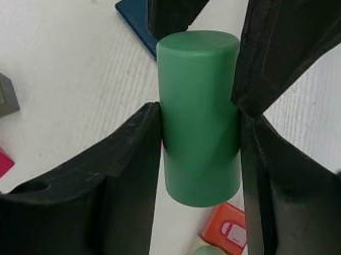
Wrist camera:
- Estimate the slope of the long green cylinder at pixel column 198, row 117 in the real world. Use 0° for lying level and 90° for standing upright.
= 37°.
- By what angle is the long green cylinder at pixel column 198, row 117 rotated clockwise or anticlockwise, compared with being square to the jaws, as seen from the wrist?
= 2° anticlockwise.
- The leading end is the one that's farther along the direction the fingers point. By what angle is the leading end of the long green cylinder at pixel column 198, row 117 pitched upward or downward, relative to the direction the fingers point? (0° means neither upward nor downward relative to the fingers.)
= 62° upward.
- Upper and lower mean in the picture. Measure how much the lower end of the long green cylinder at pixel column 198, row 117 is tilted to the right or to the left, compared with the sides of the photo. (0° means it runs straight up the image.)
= 3° to the right.
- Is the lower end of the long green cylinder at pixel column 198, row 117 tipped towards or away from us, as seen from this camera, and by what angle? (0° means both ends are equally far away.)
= 28° away from us.
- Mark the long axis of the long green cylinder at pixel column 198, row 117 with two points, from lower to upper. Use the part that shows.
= column 202, row 206 and column 193, row 32
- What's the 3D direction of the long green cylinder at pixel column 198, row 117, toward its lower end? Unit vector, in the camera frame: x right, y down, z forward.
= (0.08, 0.88, 0.47)
